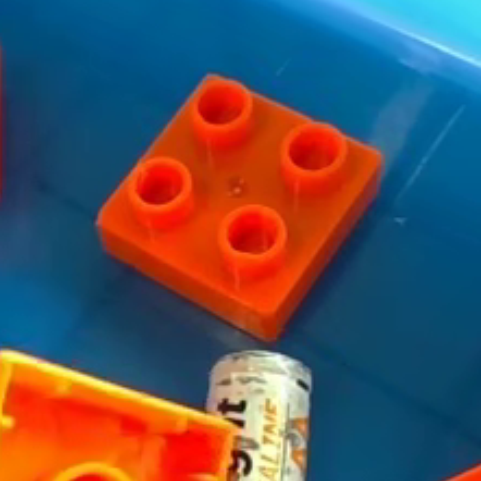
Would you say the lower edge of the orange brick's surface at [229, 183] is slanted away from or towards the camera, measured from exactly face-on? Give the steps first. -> Normal (right, down, forward): [-0.04, -0.45, -0.89]
Result: Towards
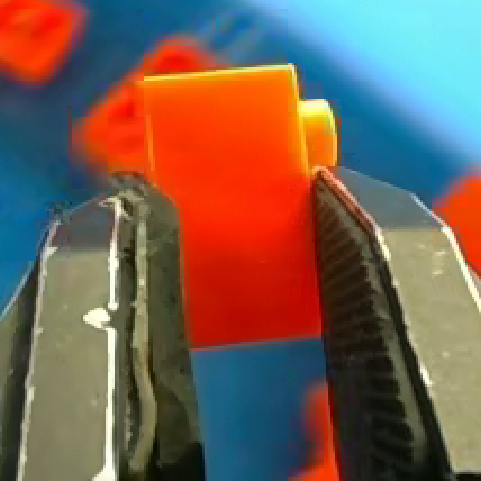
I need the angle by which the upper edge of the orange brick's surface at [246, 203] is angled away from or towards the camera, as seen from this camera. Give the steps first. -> Normal (right, down, forward): [0.04, 0.04, -1.00]
Result: 0 degrees
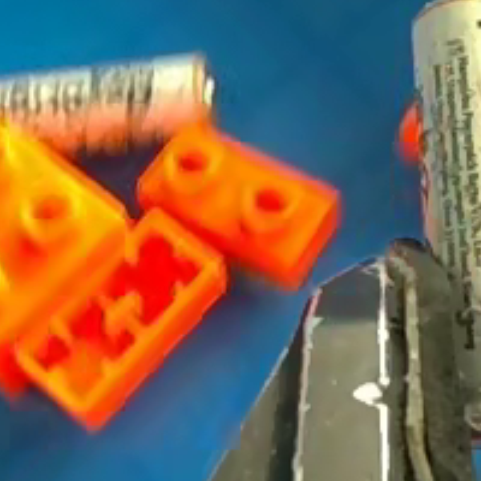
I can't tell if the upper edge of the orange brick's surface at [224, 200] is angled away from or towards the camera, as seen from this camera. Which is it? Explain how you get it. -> Normal (right, down, forward): [-0.13, -0.38, -0.92]
Result: Away
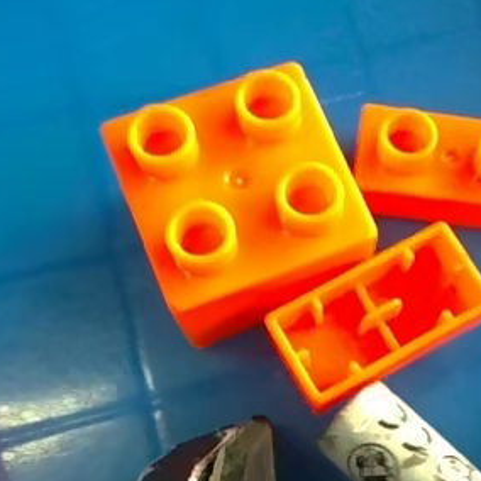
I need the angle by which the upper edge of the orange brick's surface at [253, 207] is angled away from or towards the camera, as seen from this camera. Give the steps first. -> Normal (right, down, forward): [-0.08, -0.41, -0.91]
Result: 27 degrees away
